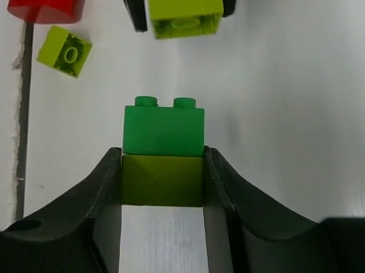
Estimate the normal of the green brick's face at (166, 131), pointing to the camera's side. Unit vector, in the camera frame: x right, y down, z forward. (0.04, -0.06, -1.00)
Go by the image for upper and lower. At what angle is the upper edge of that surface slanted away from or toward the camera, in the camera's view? away from the camera by 4 degrees
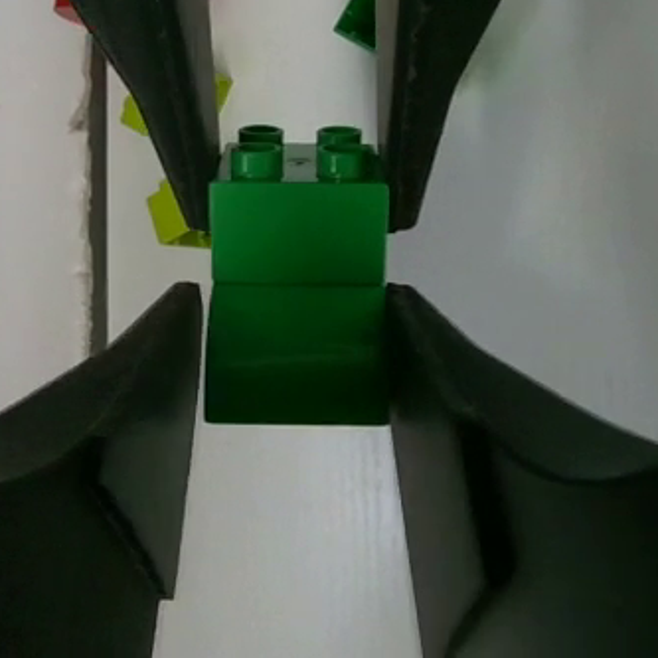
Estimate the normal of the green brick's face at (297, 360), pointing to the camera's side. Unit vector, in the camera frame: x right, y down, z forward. (0.01, -0.10, -0.99)
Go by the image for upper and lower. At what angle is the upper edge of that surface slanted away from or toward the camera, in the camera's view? away from the camera by 4 degrees
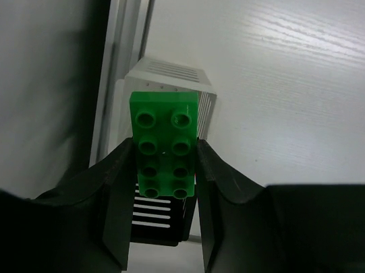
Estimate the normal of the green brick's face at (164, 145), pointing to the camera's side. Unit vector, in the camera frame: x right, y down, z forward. (0.00, 0.58, -0.82)
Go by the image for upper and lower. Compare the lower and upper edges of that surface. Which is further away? the lower edge
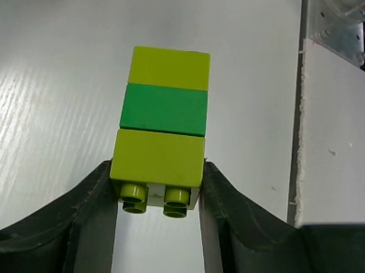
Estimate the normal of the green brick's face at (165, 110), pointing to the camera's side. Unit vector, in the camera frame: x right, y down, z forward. (0.07, -0.45, -0.89)
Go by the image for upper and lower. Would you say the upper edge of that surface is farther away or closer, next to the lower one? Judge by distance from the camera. farther away
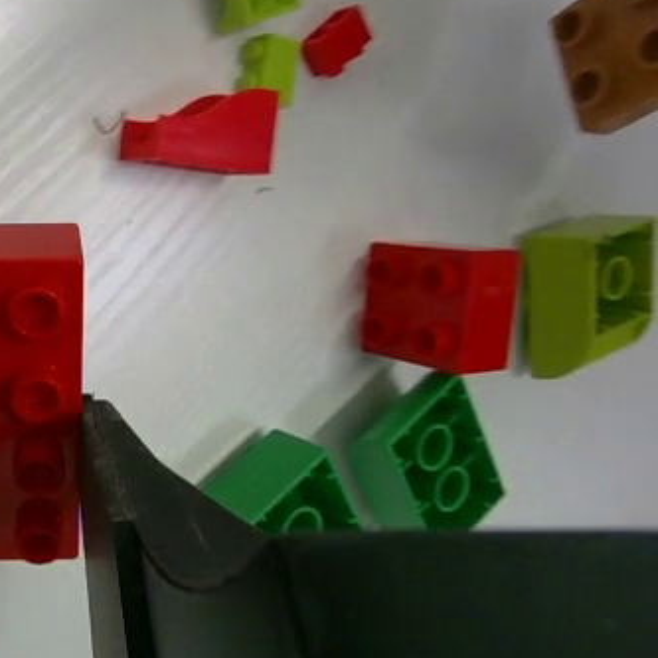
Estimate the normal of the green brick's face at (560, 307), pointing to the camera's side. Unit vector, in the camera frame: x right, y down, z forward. (-0.71, 0.26, -0.65)
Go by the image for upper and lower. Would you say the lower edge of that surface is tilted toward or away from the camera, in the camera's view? away from the camera
